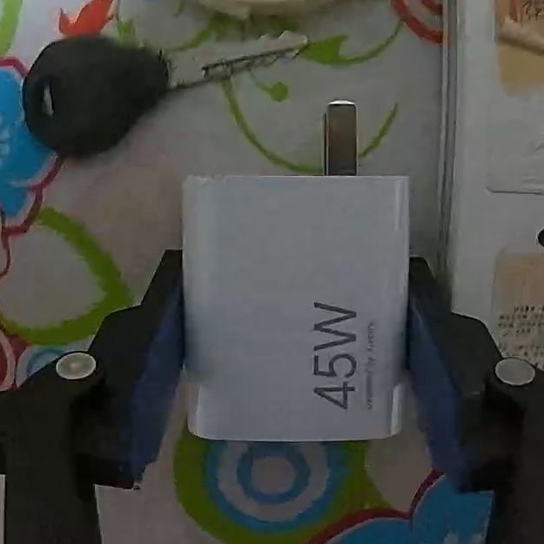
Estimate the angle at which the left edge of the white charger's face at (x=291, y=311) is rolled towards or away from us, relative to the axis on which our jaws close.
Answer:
Away by 2 degrees.
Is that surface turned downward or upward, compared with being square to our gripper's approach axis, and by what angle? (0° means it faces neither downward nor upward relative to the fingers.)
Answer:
Up by 23 degrees.
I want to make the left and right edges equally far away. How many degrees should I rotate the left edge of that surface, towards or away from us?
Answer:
Turn it towards us by 1 degree.
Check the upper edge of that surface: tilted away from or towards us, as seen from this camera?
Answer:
Towards.
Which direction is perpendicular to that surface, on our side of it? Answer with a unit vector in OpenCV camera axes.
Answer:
(-0.05, 0.14, -0.99)
